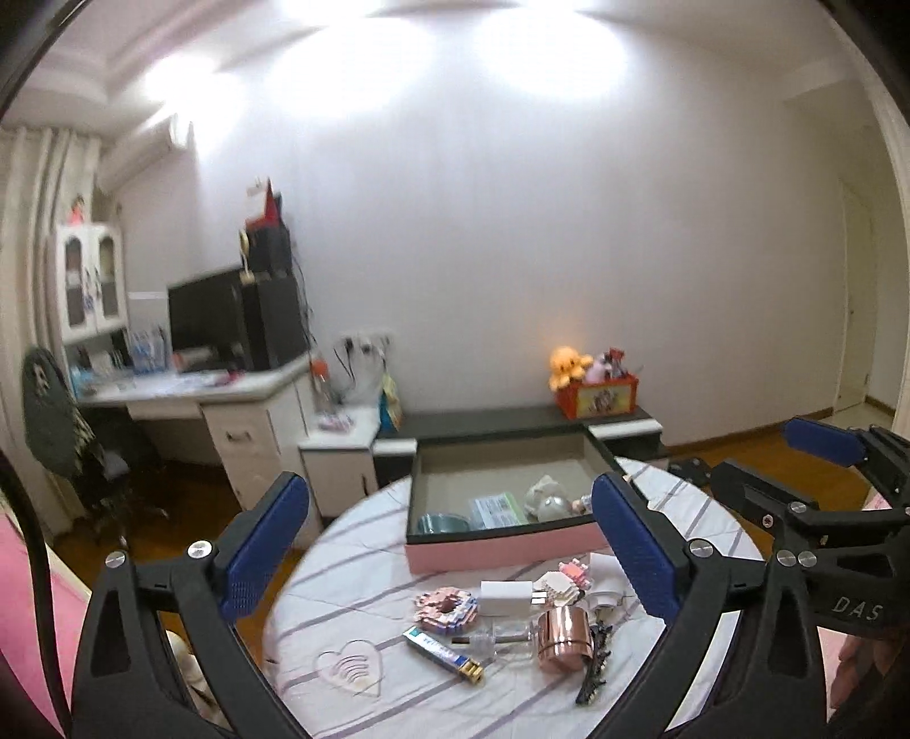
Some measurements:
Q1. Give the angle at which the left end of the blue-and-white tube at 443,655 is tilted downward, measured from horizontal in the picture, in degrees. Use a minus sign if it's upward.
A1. -30

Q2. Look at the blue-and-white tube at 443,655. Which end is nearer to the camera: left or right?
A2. the right end

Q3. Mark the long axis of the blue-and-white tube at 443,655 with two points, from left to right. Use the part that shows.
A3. 404,631 and 484,677

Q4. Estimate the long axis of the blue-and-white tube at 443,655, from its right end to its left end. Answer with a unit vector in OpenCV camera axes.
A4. (-0.79, -0.08, 0.60)

